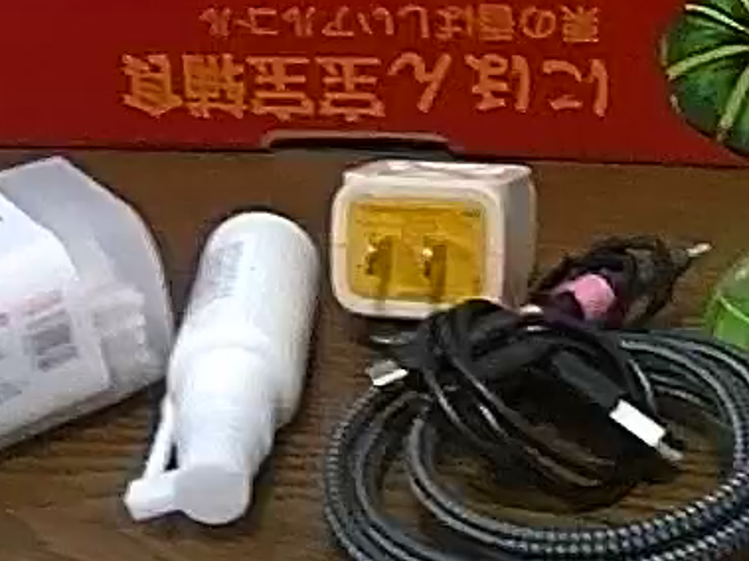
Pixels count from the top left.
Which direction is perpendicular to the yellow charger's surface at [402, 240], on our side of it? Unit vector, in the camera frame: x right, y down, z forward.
(-0.25, 0.15, -0.96)
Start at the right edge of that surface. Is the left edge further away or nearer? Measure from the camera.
further away
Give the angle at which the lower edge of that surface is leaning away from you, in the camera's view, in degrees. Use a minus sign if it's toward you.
7
